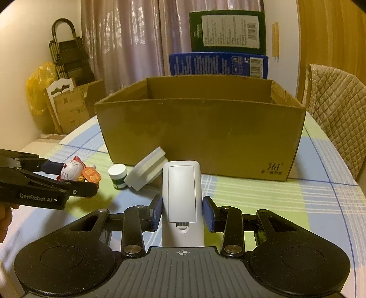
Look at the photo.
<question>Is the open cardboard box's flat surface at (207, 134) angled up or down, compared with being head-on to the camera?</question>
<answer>Down.</answer>
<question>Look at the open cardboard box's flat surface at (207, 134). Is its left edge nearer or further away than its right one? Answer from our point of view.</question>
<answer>Further away.</answer>
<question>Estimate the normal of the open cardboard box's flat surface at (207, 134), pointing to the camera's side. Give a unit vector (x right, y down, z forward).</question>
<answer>(-0.25, 0.55, -0.80)</answer>
